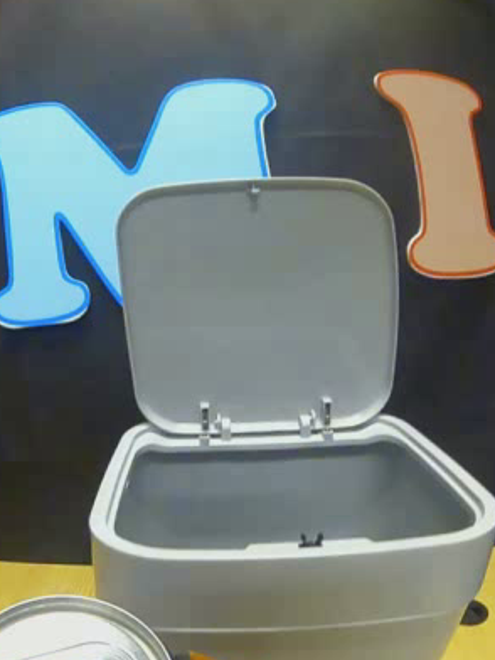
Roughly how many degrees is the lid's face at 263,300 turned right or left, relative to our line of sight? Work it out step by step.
Normal (right, down, forward): [0.09, 0.26, -0.96]
Result: right by 7 degrees

